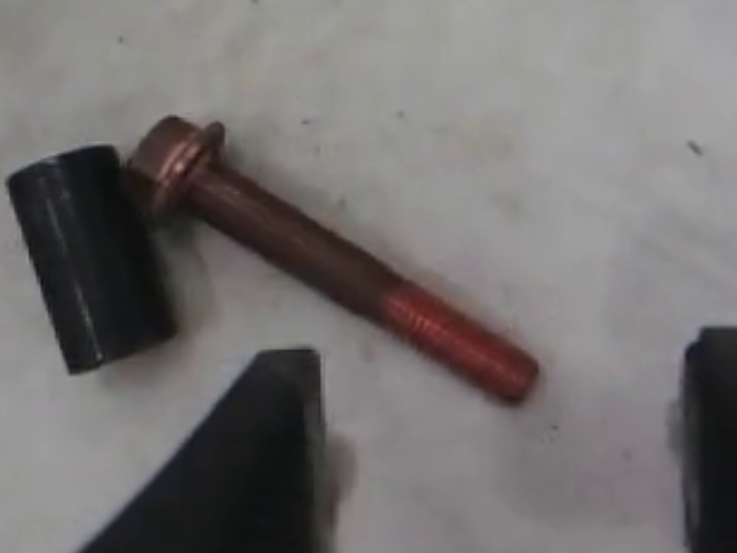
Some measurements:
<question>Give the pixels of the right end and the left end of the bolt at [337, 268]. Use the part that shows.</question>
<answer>[532, 389] and [140, 146]</answer>
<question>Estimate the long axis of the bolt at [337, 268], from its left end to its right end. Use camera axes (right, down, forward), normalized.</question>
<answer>x=0.85, y=0.53, z=-0.07</answer>
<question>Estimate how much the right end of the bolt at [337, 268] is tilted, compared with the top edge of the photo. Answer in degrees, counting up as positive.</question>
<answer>-32</answer>
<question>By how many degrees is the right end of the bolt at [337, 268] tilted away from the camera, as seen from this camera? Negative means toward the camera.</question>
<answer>-6</answer>
